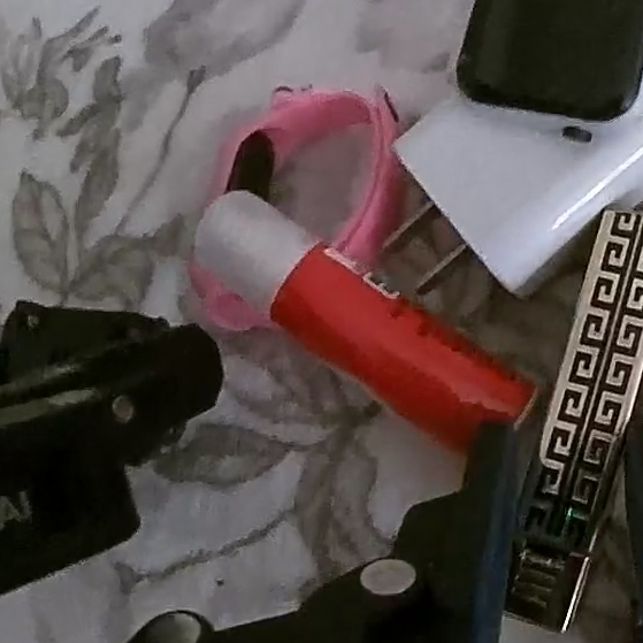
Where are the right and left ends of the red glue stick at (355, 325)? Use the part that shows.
(513, 431) and (204, 212)
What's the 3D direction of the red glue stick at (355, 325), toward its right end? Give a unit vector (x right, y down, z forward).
(0.78, 0.55, -0.29)
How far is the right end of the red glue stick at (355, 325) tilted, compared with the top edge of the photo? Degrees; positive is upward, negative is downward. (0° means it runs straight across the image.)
-35
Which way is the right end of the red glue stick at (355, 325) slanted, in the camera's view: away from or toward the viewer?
Toward the viewer.
